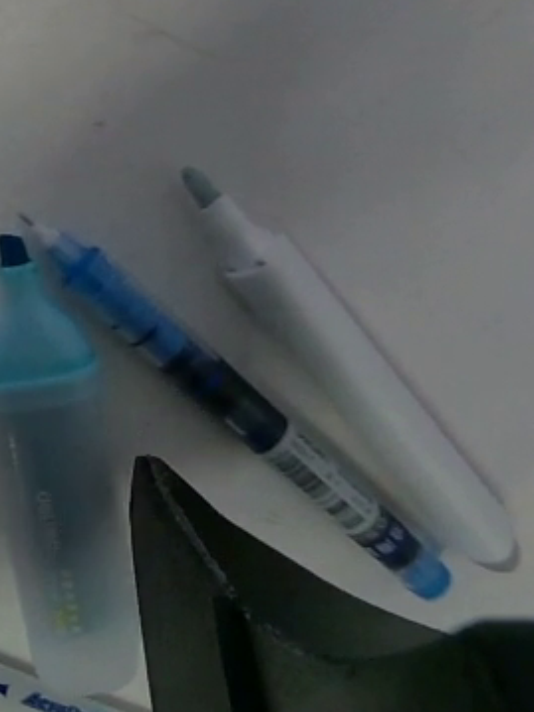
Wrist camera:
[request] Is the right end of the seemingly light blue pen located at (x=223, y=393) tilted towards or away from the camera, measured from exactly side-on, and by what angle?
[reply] away from the camera by 30°
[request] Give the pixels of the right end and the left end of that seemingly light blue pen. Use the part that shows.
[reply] (x=445, y=591) and (x=22, y=215)
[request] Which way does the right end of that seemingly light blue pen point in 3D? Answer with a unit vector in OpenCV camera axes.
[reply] (0.64, 0.62, 0.45)
